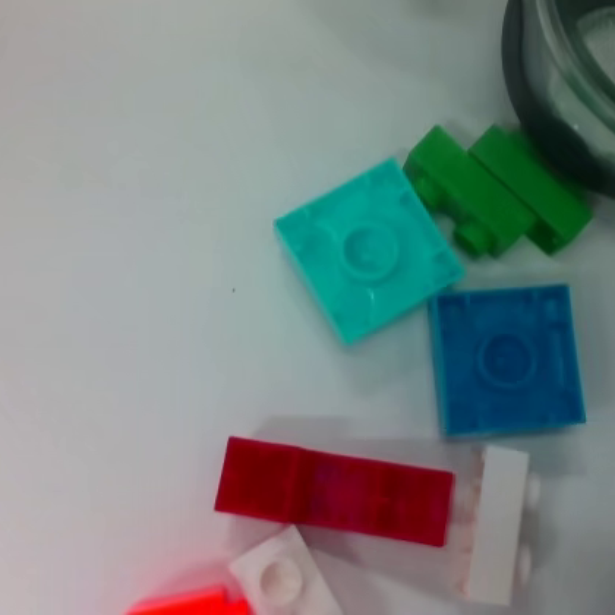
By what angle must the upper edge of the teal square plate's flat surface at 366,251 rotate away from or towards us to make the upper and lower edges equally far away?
turn it towards us by 10°
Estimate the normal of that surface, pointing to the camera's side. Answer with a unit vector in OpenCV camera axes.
x=0.00, y=-0.12, z=-0.99
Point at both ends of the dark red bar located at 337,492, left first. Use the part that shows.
221,470 and 451,515
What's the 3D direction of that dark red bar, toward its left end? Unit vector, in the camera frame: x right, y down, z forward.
x=-0.98, y=-0.22, z=0.00
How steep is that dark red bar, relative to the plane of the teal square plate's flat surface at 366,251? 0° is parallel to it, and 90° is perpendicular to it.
2°
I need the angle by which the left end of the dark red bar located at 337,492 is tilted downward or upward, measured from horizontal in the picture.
up by 11°
